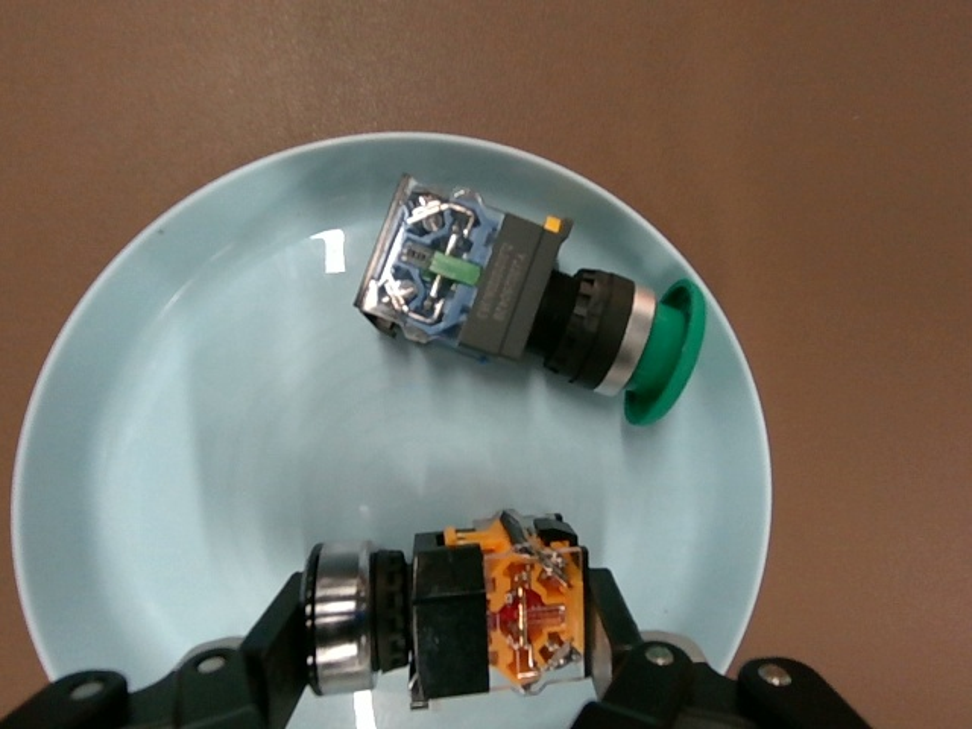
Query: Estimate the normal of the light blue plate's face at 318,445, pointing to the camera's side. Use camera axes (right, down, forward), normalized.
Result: (0.12, 0.01, -0.99)
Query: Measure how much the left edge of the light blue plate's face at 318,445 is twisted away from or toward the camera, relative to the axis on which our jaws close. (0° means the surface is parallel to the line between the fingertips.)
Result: 7 deg toward the camera
